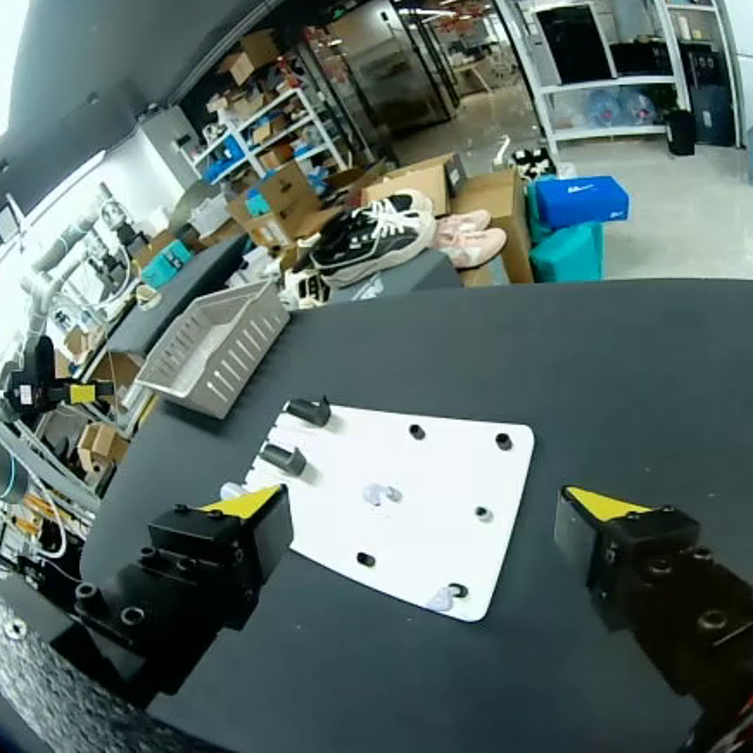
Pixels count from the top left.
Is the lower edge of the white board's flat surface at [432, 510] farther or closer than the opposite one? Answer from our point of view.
Closer.
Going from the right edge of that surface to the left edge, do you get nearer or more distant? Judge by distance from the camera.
More distant.
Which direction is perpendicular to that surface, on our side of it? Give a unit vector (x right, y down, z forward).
[-0.48, -0.60, -0.64]
